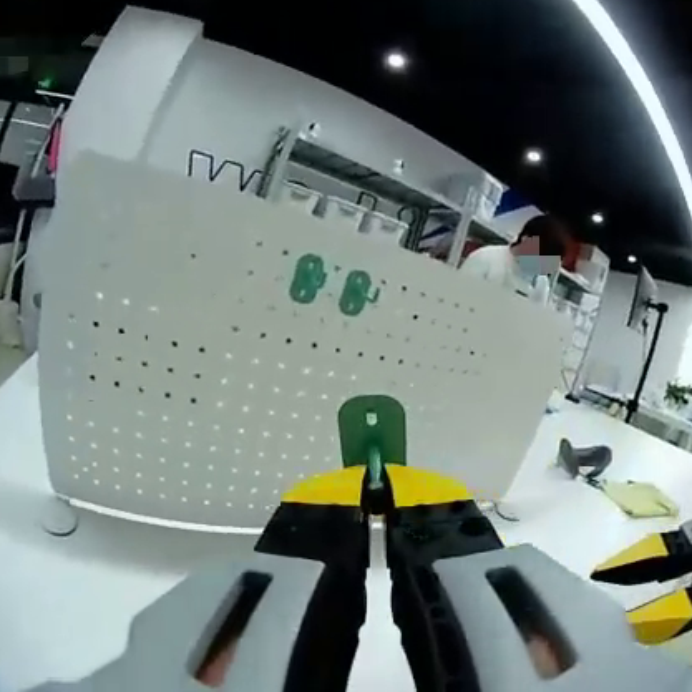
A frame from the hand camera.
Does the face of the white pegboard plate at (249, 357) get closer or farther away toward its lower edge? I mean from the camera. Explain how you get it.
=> Normal (right, down, forward): [0.37, 0.32, -0.87]
Result: Farther away
